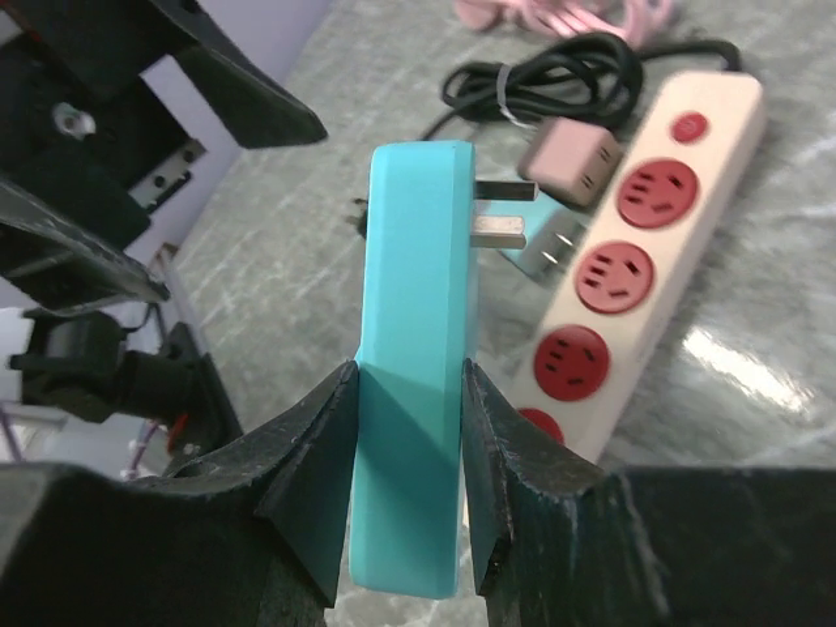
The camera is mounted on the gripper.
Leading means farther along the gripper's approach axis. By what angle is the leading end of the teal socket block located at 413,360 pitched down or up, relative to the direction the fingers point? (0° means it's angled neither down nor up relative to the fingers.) Up by 34 deg
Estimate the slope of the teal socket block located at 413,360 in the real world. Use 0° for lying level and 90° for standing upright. 14 deg
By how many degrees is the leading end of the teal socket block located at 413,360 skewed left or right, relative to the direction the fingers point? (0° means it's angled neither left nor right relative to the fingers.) Right by 2 deg
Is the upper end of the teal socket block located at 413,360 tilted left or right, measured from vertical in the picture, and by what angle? Right by 2 deg
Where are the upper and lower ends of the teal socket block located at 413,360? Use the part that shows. 421,140 and 405,598
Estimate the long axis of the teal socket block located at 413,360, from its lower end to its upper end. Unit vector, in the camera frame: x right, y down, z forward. [0.03, -1.00, 0.09]
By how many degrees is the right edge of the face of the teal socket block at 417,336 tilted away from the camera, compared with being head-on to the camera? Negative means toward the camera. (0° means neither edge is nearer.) -8
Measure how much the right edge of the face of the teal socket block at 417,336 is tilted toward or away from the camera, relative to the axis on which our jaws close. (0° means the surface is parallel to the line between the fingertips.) Toward by 6 deg
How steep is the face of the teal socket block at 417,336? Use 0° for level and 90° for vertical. 36 deg
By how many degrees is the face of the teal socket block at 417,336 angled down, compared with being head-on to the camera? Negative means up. -3
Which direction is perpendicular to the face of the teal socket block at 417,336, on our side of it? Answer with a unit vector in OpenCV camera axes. [-0.13, -0.10, -0.99]
